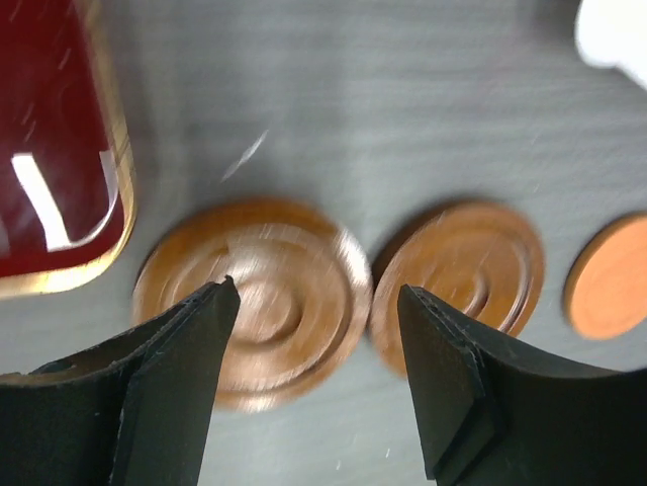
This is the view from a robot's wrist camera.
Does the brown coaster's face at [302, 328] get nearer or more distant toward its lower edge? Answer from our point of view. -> More distant.
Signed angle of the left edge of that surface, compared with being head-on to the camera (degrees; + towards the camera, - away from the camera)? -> 15
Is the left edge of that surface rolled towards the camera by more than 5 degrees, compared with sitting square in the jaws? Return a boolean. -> True
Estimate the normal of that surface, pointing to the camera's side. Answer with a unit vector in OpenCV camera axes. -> x=0.26, y=0.32, z=-0.91
